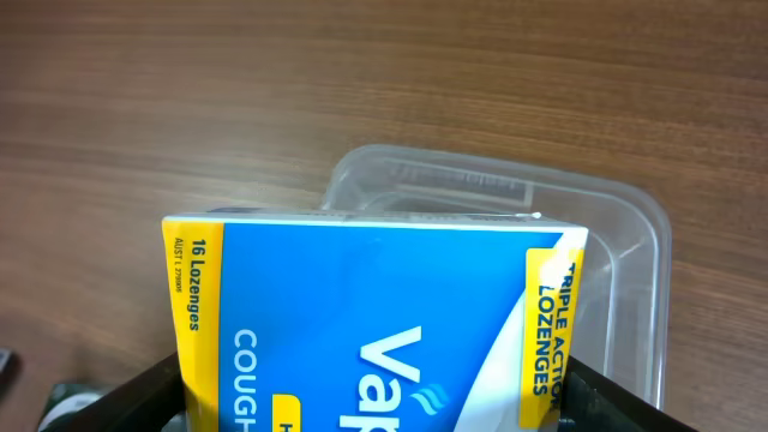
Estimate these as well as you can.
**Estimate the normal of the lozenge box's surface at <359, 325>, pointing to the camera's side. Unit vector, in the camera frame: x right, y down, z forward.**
(0.01, 0.03, -1.00)

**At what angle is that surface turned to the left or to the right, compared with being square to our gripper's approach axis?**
0 degrees

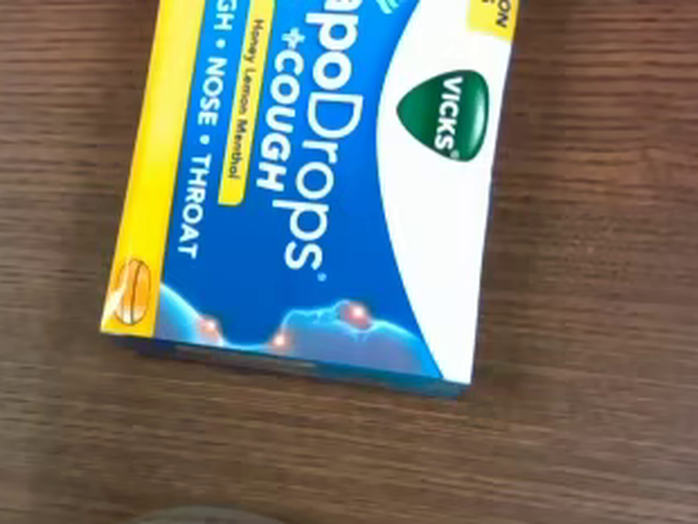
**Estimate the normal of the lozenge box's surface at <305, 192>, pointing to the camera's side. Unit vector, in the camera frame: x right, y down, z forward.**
(0.03, -0.22, -0.98)

